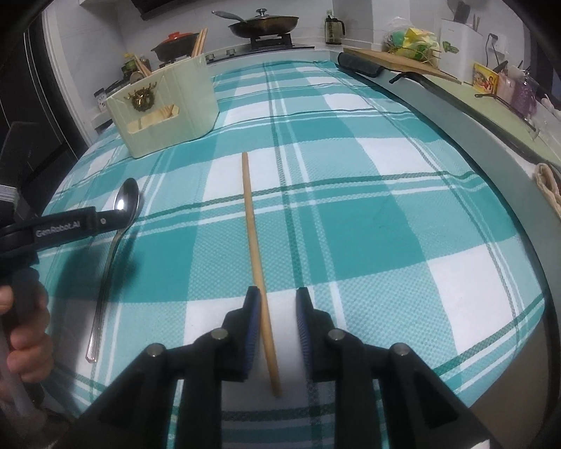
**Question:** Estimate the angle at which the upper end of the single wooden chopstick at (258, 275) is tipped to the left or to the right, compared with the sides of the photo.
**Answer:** Left by 8 deg

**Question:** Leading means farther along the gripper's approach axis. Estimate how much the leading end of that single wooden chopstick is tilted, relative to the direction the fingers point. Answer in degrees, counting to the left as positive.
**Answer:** 12

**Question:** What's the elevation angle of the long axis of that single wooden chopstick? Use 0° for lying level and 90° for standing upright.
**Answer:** 1 deg

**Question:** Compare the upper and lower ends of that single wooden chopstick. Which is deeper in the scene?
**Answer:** Upper

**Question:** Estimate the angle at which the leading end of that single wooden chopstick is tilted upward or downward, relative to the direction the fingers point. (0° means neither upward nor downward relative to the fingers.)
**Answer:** Up by 37 deg

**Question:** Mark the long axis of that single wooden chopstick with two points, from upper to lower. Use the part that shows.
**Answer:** (243, 152) and (278, 397)

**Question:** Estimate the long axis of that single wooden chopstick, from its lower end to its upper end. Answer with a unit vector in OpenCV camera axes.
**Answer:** x=-0.18, y=-0.74, z=0.65

